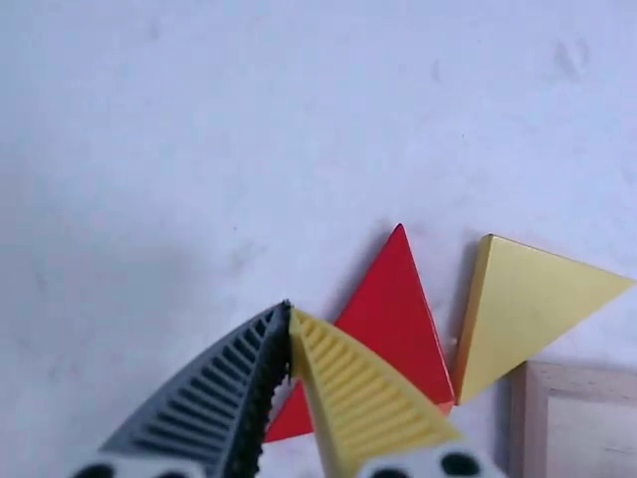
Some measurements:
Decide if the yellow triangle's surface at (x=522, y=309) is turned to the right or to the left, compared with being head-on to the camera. Right
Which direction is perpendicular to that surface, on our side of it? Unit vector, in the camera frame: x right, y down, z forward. (0.17, -0.17, -0.97)
